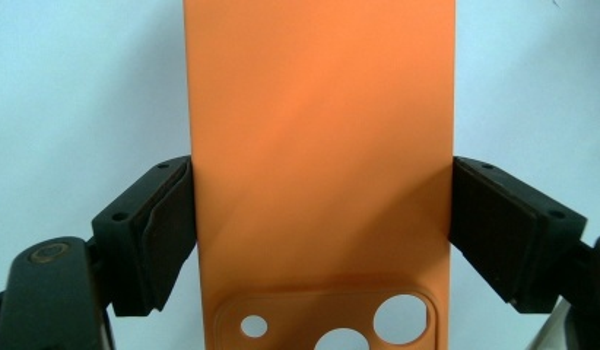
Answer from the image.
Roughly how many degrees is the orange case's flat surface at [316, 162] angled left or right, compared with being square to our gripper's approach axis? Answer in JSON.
{"direction": "right", "degrees": 2}
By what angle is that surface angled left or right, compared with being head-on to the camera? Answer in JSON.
{"direction": "right", "degrees": 4}
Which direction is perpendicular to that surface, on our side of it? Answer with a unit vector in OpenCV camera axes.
(0.03, 0.08, -1.00)
